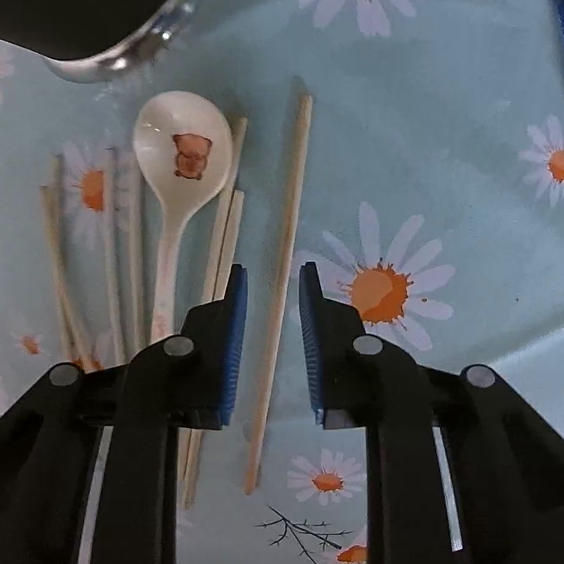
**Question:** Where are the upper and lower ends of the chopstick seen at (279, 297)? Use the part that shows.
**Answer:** (306, 94) and (247, 494)

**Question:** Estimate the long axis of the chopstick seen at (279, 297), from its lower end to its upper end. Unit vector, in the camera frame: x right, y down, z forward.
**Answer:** [0.14, -0.95, -0.29]

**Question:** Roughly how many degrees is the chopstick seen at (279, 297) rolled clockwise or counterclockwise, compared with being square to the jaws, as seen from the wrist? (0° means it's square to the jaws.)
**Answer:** 7° CW.

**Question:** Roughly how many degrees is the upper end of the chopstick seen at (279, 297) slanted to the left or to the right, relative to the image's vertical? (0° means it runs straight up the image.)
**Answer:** 8° right.

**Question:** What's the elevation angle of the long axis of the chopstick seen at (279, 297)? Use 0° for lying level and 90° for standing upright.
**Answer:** 0°.

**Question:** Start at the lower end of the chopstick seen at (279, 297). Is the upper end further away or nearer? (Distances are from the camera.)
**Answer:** Nearer.

